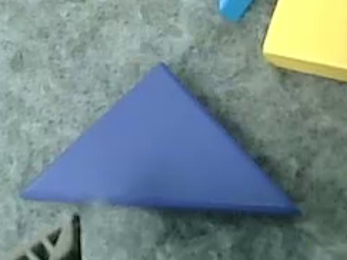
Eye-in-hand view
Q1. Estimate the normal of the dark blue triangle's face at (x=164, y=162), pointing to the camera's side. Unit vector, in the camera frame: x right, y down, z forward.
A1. x=-0.28, y=-0.22, z=-0.93

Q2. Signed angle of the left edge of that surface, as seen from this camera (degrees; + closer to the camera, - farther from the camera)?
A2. -17

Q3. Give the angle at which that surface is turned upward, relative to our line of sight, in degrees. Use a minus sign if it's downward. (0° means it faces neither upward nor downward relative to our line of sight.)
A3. 11

